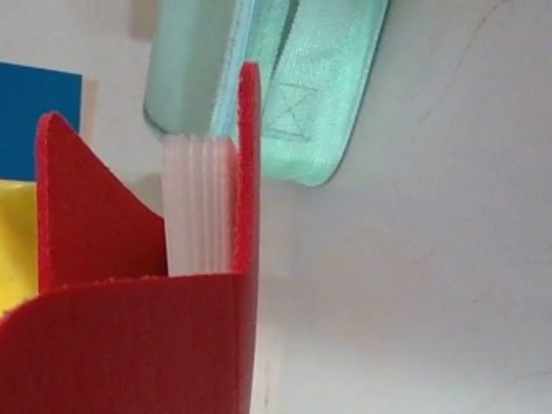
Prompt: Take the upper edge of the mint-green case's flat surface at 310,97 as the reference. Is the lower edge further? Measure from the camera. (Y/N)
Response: Y

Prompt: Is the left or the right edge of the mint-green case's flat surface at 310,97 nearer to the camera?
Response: Left.

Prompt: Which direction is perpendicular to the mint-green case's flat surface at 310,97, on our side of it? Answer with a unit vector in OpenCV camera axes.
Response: [0.35, 0.47, -0.81]

